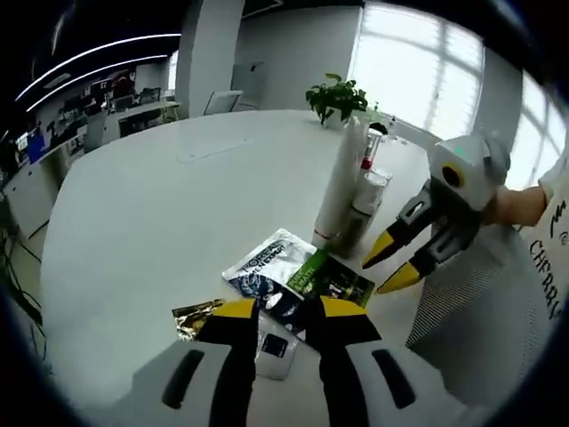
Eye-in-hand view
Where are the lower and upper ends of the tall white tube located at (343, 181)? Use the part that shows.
(320, 248) and (360, 113)
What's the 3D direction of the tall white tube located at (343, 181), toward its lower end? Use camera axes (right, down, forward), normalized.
[-0.10, 0.76, 0.64]
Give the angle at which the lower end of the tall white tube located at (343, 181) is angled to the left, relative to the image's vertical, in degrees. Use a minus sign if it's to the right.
17
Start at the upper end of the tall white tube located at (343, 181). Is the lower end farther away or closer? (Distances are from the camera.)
Farther away
